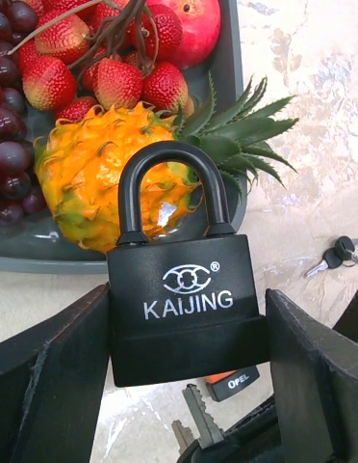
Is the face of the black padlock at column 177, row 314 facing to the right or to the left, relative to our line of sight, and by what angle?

right by 1°

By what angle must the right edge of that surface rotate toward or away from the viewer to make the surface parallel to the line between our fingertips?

turn it toward the viewer by 5°

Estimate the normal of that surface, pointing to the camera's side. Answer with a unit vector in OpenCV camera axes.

[0.02, -0.17, -0.99]

